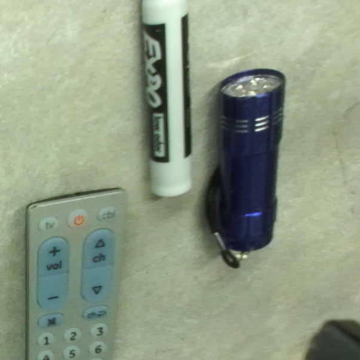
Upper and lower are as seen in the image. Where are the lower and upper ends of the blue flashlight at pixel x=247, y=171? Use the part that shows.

x=234, y=267 and x=261, y=68

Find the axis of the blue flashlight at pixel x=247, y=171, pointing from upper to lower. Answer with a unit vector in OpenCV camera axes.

(-0.01, 0.85, 0.53)

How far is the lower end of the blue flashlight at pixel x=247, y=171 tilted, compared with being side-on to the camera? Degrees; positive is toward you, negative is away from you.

-32

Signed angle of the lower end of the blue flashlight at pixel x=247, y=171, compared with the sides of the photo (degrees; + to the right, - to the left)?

-8

